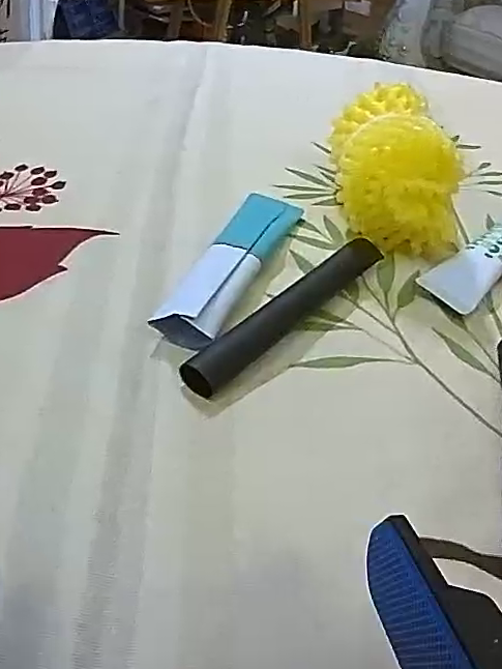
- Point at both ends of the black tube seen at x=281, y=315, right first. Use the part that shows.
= x=373, y=243 and x=188, y=387
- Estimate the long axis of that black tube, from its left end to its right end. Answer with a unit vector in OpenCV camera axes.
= (0.62, -0.47, 0.63)
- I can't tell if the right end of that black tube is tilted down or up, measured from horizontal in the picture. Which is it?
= Up
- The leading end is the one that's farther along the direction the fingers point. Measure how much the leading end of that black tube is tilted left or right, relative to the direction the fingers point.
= 47 deg right
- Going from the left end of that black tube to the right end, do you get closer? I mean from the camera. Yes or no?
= No
